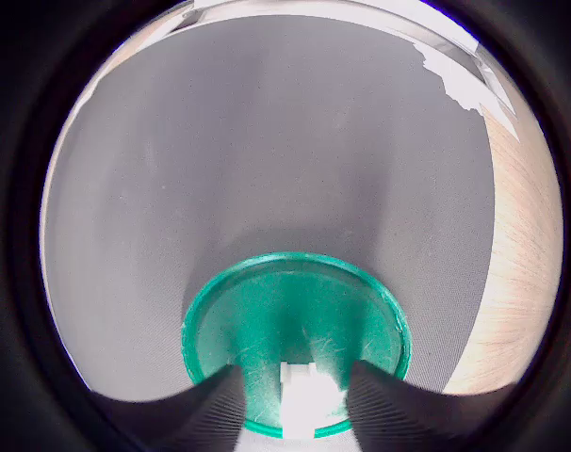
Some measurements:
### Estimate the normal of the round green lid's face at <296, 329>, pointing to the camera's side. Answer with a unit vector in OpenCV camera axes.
[-0.06, -0.07, -1.00]

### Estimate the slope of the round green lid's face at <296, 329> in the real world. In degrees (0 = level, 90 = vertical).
1°

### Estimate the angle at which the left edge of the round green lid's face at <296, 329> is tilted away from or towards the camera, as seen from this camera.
away by 1°

